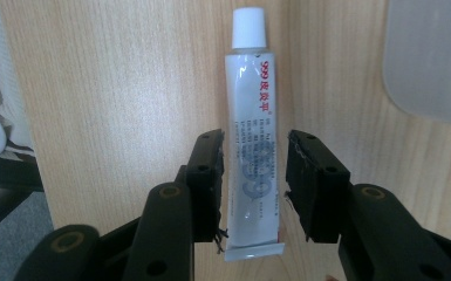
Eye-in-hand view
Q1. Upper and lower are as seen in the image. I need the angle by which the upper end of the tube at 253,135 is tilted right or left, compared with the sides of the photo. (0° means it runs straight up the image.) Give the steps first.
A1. Ends: upper 250,7; lower 255,261
Result: 1° left

